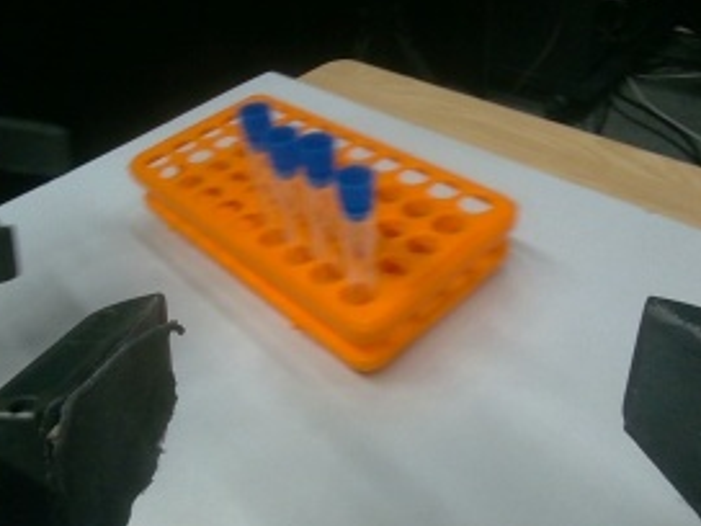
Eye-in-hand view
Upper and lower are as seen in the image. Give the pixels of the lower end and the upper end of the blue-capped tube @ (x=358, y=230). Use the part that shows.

(x=361, y=293) and (x=355, y=166)

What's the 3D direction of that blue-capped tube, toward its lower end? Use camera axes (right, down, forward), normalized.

[0.05, 0.69, 0.72]

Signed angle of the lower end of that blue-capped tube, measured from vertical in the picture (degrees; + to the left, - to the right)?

-3

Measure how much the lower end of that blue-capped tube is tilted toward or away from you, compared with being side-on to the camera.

44° away.

